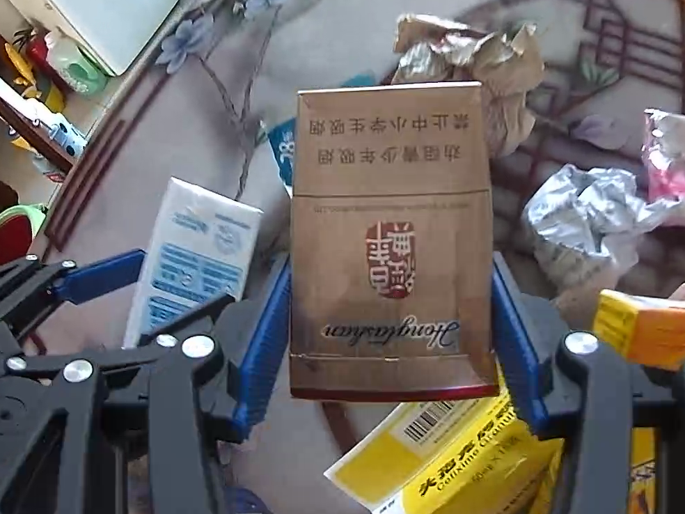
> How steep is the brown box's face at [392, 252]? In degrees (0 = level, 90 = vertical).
14 deg
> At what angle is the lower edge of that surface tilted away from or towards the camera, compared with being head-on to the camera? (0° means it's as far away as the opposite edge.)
3 deg towards
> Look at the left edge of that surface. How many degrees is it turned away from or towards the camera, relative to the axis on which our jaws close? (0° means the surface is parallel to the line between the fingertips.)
6 deg away
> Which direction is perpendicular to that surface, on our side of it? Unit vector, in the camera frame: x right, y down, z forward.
x=-0.21, y=-0.04, z=-0.98
